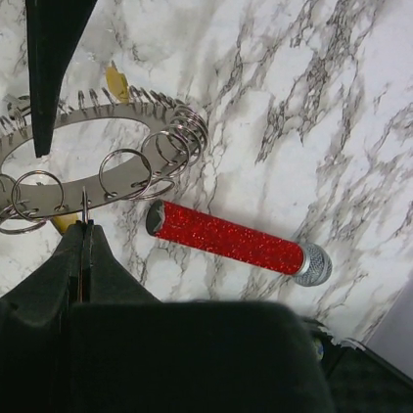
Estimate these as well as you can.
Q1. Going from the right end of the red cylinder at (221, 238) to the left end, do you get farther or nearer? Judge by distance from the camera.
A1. nearer

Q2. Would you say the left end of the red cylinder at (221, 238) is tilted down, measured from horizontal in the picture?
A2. no

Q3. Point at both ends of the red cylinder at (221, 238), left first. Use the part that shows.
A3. (147, 214) and (303, 264)

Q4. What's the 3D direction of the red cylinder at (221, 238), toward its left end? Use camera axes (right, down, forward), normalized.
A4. [-0.79, -0.28, -0.55]

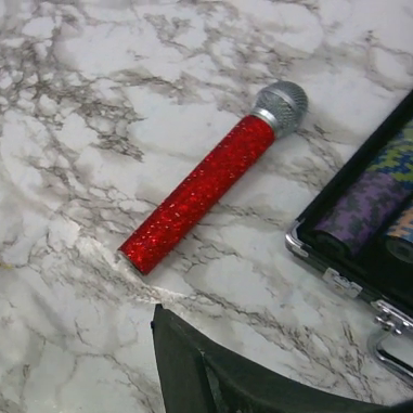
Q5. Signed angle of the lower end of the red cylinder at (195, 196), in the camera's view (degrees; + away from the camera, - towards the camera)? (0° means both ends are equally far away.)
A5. -15

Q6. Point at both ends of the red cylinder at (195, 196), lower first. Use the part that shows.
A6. (130, 262) and (267, 123)

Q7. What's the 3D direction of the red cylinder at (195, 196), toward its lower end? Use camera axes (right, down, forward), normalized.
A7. [-0.67, 0.70, -0.25]

